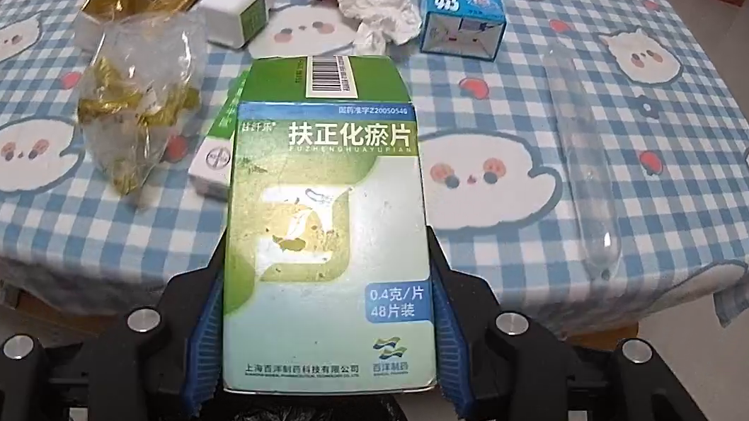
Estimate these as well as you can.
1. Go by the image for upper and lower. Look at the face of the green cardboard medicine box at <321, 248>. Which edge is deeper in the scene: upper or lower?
Upper.
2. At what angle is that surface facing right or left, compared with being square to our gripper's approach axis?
Left by 1 deg.
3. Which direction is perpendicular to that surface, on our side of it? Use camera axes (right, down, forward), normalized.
[0.08, -0.34, -0.94]
